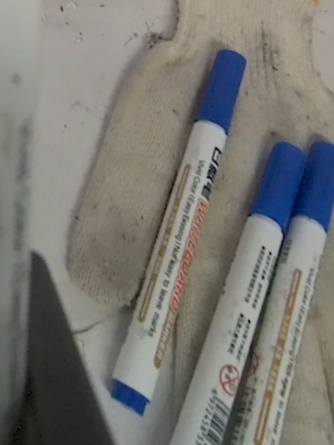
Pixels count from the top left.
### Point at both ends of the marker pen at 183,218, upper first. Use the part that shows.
233,51 and 126,407

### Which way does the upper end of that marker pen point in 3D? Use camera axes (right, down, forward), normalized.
[0.36, -0.89, 0.28]

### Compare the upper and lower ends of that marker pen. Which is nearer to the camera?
The lower end

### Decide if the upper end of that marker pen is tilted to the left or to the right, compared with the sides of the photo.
To the right

